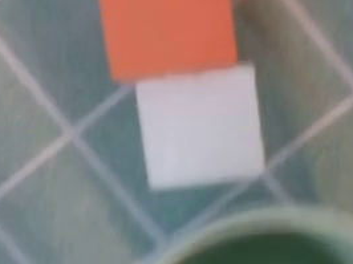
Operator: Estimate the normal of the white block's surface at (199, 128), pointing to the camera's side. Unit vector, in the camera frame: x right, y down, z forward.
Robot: (0.05, 0.05, -1.00)
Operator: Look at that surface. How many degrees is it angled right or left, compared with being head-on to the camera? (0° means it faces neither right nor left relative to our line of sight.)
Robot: 5° right.
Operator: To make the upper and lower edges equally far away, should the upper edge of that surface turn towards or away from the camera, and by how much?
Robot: Turn it 2° away from the camera.
